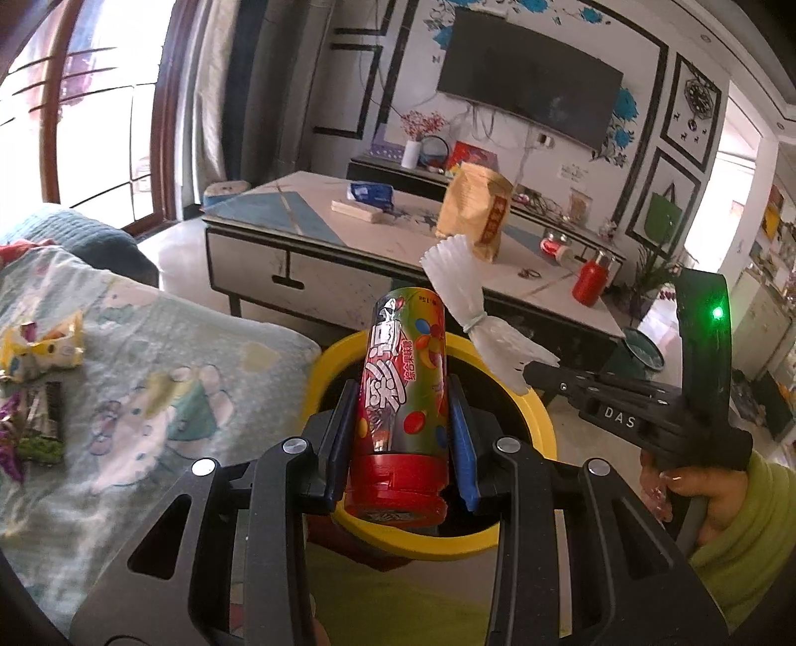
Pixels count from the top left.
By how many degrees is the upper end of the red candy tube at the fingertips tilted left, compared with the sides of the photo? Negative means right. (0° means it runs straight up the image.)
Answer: -5
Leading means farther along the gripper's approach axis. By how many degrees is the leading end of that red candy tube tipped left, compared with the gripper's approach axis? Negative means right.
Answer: -6
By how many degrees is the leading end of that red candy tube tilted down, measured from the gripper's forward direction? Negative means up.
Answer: -37
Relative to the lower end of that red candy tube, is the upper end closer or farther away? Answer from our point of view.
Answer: Farther away.
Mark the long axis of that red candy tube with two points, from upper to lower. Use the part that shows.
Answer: (412, 287) and (391, 530)
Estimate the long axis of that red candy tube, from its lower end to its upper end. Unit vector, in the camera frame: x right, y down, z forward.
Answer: [0.08, -0.80, 0.60]
